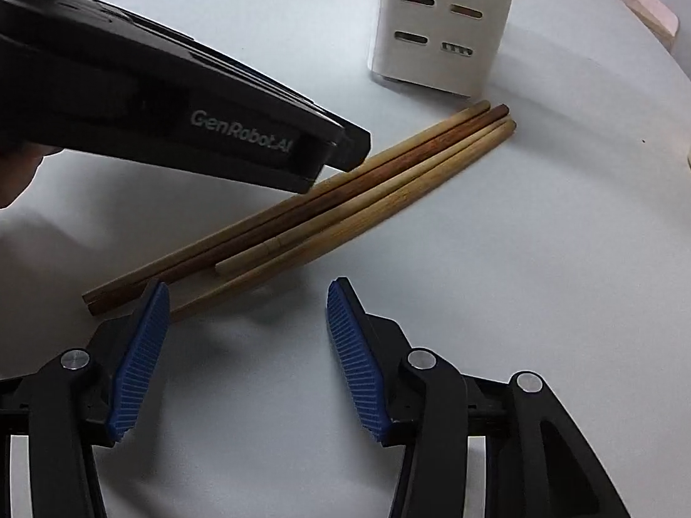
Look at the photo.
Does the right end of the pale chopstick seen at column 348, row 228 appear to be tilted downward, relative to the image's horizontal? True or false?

False

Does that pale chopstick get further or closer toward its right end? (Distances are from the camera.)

Further

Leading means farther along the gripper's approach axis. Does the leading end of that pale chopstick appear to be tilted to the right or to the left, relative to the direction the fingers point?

Right

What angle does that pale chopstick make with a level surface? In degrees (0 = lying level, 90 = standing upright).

1 deg

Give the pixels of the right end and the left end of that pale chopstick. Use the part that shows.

column 516, row 126 and column 171, row 318

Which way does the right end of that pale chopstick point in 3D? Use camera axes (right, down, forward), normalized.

(0.79, -0.45, 0.41)

